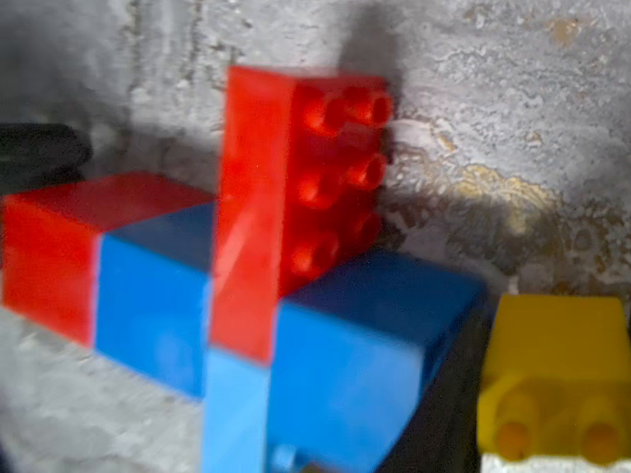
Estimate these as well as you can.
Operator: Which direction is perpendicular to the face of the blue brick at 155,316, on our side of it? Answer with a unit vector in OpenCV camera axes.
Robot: (-0.66, 0.29, -0.69)
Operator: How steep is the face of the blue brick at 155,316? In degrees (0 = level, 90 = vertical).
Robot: 1°.
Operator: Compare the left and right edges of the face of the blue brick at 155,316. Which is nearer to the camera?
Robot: Right.
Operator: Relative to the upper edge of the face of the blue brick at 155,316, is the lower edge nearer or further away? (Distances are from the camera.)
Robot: Further away.
